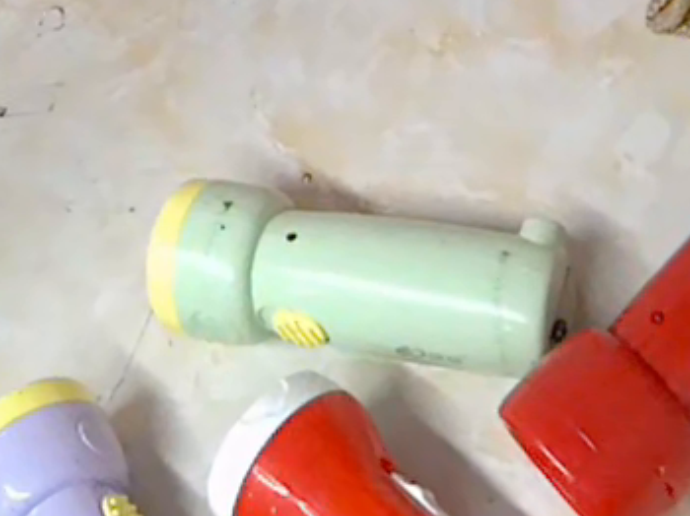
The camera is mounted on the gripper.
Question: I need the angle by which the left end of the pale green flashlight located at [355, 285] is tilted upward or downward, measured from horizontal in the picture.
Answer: 10° up

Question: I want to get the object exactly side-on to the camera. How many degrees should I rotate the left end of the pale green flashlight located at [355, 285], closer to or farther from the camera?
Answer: Turn it 23° closer to the camera

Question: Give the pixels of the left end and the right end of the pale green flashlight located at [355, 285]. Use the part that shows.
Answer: [149, 247] and [563, 323]

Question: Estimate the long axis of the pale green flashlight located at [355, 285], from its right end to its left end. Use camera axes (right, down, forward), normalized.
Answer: [-0.91, -0.15, 0.39]

